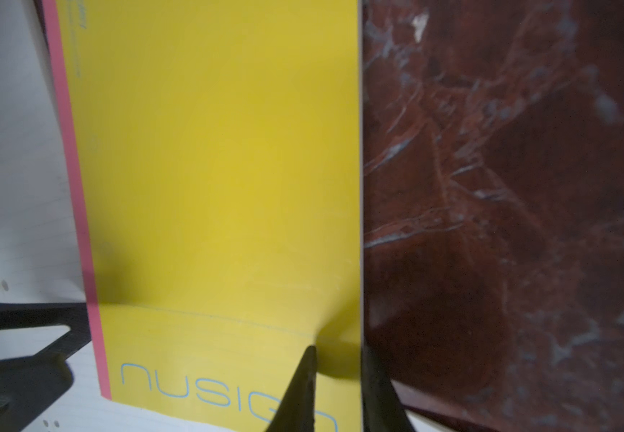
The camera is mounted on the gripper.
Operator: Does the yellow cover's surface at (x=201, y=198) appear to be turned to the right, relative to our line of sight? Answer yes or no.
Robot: No.
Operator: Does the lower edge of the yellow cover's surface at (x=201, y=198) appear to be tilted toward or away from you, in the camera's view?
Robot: Away.
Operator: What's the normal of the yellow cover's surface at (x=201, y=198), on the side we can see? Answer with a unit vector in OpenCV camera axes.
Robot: x=-0.35, y=0.17, z=-0.92
